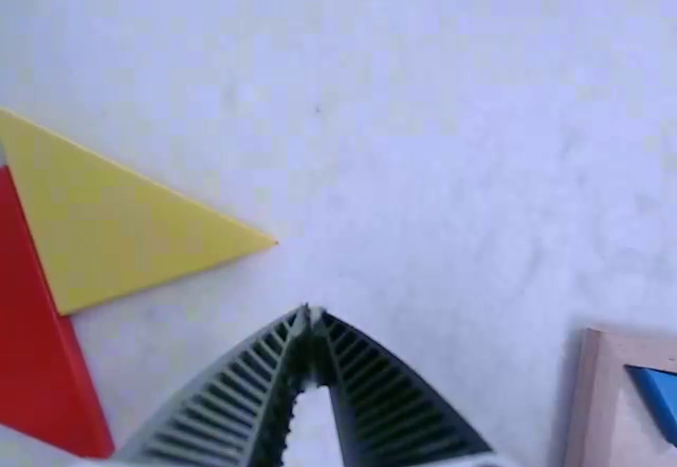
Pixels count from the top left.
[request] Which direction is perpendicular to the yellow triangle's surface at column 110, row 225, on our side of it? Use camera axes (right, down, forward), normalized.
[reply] (0.12, 0.04, -0.99)
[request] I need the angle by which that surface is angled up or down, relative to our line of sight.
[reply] 1 degree down.
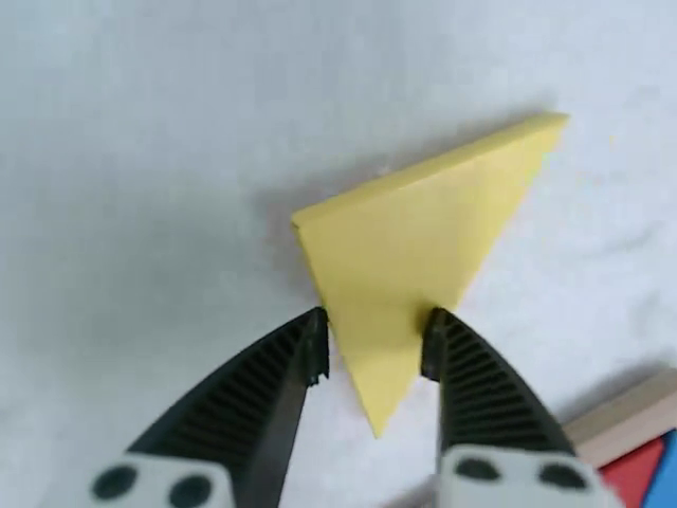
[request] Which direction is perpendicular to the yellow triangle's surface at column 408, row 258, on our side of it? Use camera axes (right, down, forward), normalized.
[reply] (0.21, 0.36, -0.91)
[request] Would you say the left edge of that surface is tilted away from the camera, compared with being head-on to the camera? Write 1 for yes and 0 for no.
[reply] 0
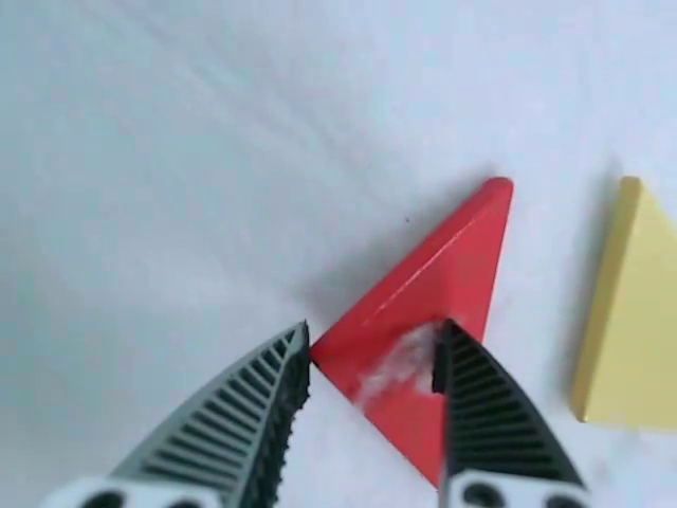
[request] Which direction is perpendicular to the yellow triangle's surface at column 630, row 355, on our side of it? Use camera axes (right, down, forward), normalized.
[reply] (0.09, 0.29, -0.95)
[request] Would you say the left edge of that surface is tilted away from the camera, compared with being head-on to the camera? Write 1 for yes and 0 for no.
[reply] 0
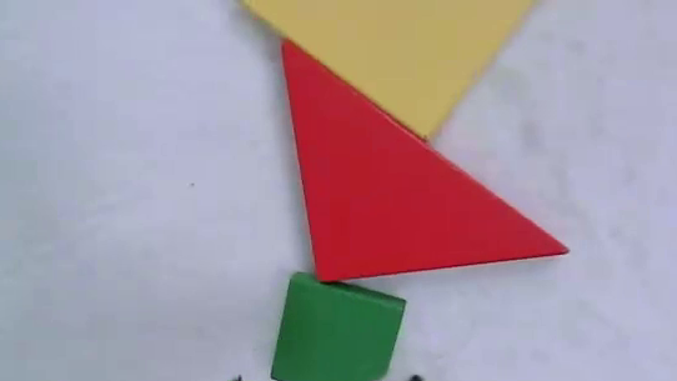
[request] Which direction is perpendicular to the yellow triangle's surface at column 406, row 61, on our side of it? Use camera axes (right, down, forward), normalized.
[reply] (-0.10, 0.12, -0.99)
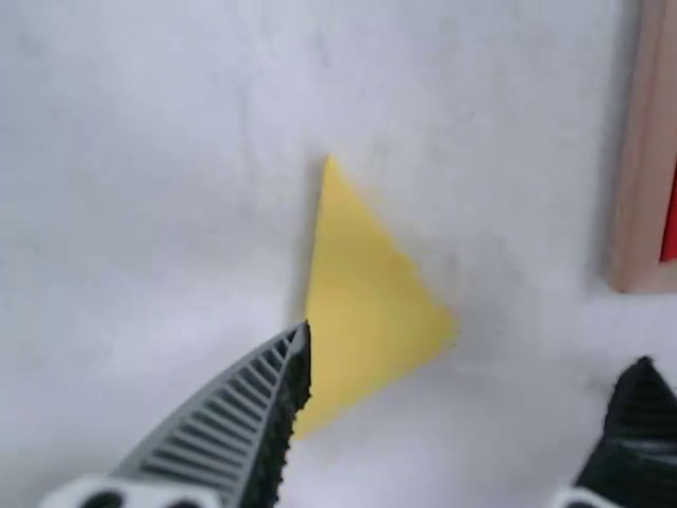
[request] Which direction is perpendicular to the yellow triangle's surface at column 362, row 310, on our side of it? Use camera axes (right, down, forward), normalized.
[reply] (0.00, 0.42, -0.91)
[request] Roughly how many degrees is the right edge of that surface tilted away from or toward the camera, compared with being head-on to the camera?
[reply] 3 degrees away.
